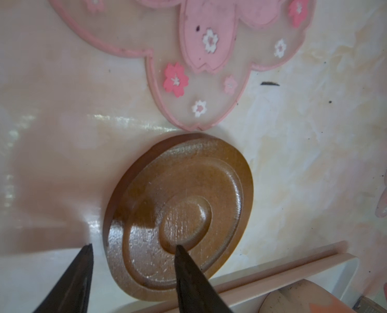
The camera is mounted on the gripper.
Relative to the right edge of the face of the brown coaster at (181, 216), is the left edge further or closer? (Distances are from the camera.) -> closer
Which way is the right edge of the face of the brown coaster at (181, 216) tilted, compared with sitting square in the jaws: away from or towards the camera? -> away
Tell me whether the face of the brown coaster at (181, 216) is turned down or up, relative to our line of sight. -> down
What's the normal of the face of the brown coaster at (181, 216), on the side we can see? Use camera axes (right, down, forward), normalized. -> (0.61, 0.27, -0.75)
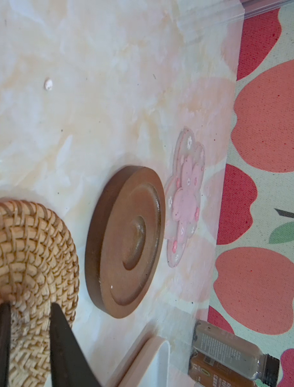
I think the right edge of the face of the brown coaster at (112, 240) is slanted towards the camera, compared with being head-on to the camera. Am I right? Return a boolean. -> false
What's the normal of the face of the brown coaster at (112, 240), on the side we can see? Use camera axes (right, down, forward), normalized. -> (0.93, 0.15, -0.34)
